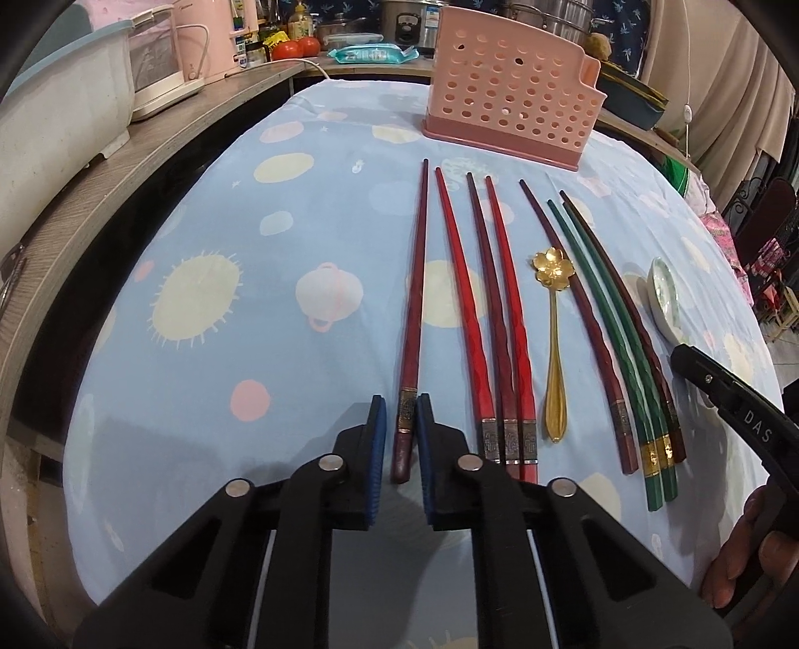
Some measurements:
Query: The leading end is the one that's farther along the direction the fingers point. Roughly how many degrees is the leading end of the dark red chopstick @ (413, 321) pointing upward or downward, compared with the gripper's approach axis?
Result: Up by 42°.
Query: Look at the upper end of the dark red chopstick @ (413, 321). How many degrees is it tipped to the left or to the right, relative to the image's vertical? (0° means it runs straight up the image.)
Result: Right by 5°.
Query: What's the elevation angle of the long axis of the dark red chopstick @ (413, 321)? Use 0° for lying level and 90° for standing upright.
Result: 0°.
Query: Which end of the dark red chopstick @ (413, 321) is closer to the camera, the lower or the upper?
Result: Lower.
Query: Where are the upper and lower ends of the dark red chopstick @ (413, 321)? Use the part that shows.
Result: (425, 159) and (399, 483)
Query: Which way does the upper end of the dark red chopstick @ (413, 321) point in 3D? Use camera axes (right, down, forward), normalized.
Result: [0.09, -0.84, 0.53]
